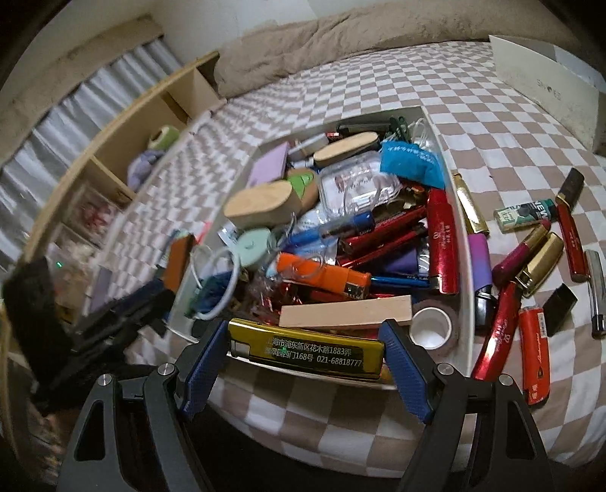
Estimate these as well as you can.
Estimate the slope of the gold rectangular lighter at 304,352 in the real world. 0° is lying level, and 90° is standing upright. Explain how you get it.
Ends: right 383,364; left 226,333
Axis, left to right (right, down, forward): [0.98, 0.14, -0.17]
Up: [-0.44, -0.54, -0.72]
Result: 23°
